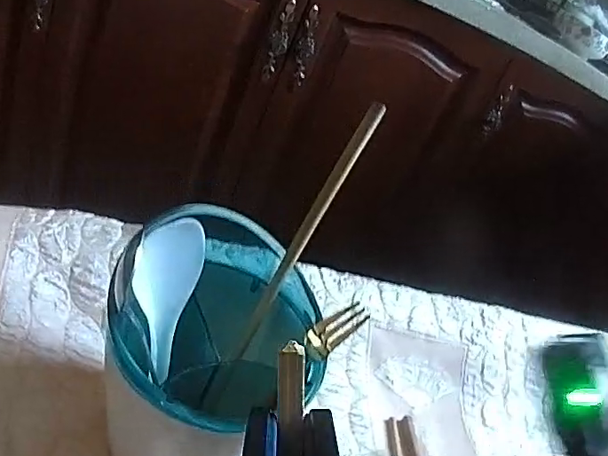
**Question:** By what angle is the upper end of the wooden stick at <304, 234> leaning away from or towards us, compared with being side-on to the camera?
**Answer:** Towards by 8°

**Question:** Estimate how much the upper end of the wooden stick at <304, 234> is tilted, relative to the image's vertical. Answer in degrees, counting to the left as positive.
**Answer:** -30

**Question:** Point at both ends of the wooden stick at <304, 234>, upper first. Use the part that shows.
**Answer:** <380, 102> and <229, 366>

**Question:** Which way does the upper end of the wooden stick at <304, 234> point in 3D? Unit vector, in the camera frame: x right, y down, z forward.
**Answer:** x=0.49, y=-0.86, z=-0.12

